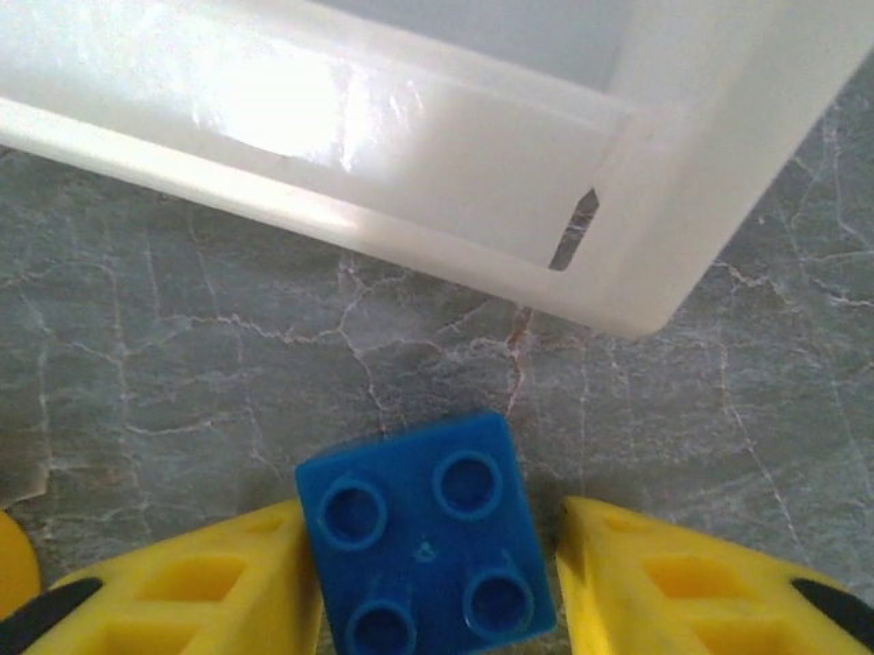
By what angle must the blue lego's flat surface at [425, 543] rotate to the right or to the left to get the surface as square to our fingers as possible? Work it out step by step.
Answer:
Normal (right, down, forward): [-0.01, -0.07, -1.00]
Fingers: [0.01, -0.44, 0.90]
Result: 0 deg
